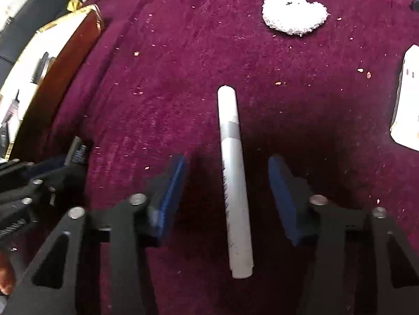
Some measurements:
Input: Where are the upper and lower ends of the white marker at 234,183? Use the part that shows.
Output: 225,85 and 242,278
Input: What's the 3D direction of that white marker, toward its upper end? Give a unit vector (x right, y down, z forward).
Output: (-0.03, -0.93, 0.38)
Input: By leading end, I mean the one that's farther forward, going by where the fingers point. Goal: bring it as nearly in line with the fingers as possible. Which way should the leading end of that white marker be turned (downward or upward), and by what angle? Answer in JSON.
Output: {"turn": "down", "degrees": 38}
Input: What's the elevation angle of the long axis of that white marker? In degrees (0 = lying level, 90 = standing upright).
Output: 5 degrees.
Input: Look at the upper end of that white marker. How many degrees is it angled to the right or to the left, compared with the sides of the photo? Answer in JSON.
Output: {"direction": "left", "degrees": 5}
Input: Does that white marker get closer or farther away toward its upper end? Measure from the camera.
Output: Farther away.
